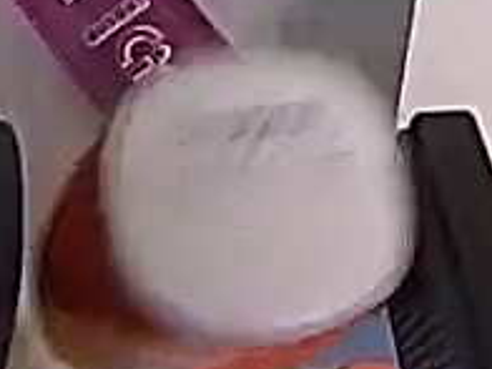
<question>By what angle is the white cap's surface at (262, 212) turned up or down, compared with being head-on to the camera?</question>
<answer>18 degrees up</answer>
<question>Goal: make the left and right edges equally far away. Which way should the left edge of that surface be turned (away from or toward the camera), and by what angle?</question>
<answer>turn it 2 degrees toward the camera</answer>
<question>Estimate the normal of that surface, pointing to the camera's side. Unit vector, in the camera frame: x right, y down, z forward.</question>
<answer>[-0.03, -0.33, -0.94]</answer>
